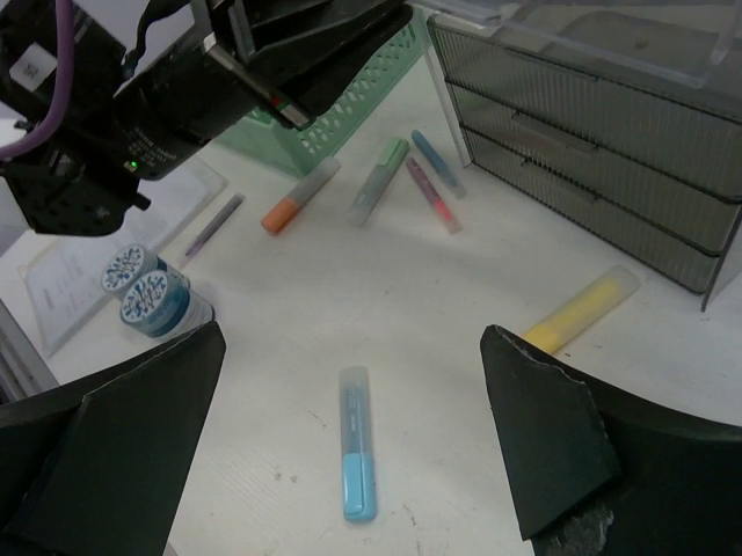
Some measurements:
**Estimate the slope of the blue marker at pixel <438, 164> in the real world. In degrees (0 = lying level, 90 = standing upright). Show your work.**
Ends: upper <413, 131>; lower <463, 196>
Axis, lower to upper (right, down, forward): x=-0.39, y=-0.74, z=0.54
Up: x=-0.39, y=-0.51, z=-0.77
Result: 6 degrees

